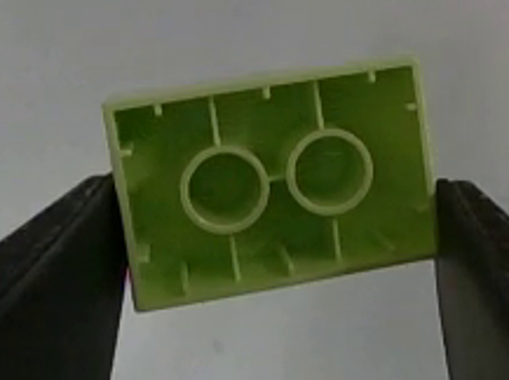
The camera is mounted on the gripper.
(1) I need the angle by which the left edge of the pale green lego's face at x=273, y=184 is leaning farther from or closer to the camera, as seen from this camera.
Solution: closer by 6 degrees
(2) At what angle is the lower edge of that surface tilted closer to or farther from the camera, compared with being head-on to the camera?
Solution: farther by 5 degrees
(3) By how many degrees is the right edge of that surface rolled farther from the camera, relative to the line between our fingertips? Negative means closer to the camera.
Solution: 8
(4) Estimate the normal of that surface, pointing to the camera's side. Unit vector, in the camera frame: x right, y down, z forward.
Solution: x=0.08, y=0.10, z=-0.99
